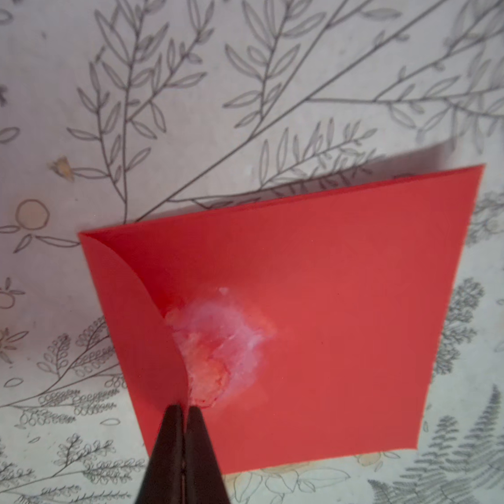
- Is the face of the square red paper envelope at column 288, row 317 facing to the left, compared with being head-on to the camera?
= Nope.
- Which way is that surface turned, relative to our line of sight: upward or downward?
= Down.
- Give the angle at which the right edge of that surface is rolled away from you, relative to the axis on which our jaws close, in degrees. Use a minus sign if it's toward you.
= 5
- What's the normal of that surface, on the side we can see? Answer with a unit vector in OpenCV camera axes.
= (0.27, 0.41, -0.87)
